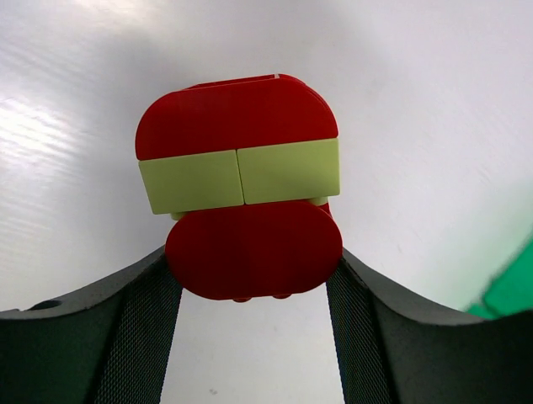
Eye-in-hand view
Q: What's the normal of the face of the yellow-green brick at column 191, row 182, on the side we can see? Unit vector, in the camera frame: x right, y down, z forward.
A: (0.00, 0.41, -0.91)
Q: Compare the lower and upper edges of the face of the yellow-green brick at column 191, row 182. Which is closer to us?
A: Upper.
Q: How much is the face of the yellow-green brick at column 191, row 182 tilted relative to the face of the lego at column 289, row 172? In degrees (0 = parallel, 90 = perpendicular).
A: 2°.
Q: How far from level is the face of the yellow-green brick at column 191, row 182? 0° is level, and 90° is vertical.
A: 22°.
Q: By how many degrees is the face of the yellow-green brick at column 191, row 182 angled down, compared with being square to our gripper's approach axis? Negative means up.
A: -26
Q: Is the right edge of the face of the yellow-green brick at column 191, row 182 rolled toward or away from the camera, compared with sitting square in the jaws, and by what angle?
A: Away by 1°.
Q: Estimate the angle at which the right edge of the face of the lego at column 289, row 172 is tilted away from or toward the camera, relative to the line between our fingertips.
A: Away by 3°.
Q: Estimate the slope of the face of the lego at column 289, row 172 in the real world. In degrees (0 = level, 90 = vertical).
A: 20°.
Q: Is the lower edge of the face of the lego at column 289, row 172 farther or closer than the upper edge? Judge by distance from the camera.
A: Farther.
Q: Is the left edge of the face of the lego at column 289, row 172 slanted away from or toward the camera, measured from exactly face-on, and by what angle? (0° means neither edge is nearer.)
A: Toward by 6°.
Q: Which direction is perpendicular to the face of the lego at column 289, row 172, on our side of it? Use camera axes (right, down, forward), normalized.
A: (0.04, 0.41, -0.91)
